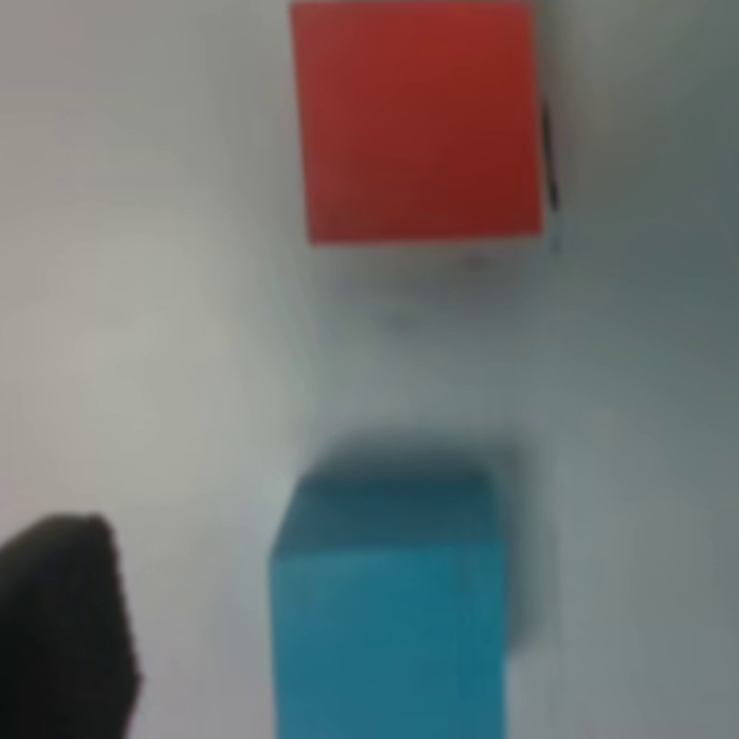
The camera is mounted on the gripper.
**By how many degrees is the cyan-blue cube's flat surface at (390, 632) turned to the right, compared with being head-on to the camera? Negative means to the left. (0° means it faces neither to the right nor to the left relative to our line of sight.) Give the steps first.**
Normal (right, down, forward): (0.00, 0.21, -0.98)
Result: 1

